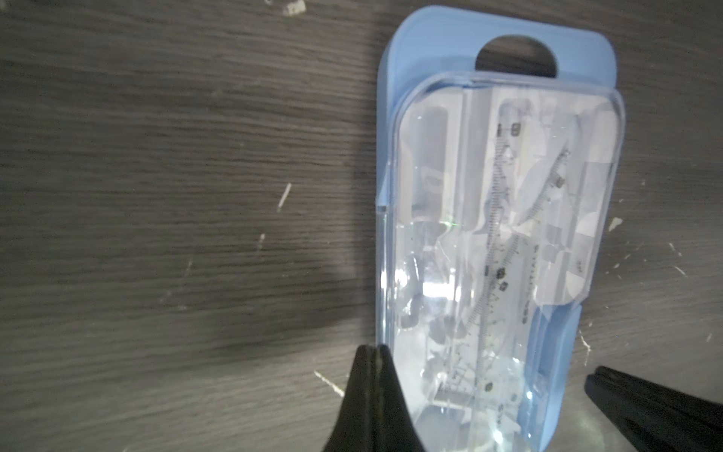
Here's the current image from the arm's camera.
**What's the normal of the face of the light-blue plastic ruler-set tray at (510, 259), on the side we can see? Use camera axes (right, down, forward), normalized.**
x=0.25, y=0.26, z=-0.93

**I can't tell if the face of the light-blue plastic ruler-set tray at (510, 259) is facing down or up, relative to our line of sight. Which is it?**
down

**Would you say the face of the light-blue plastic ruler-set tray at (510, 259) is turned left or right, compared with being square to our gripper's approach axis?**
right

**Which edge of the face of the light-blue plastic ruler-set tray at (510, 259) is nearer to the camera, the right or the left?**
left

